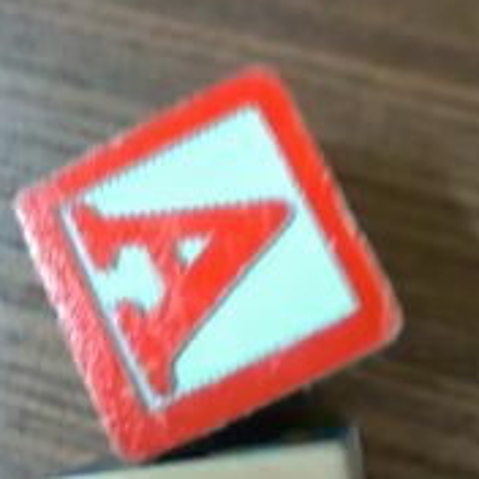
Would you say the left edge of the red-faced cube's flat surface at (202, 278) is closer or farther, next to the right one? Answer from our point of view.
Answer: Farther.
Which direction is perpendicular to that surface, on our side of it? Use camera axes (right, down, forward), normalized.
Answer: (-0.16, -0.13, -0.98)
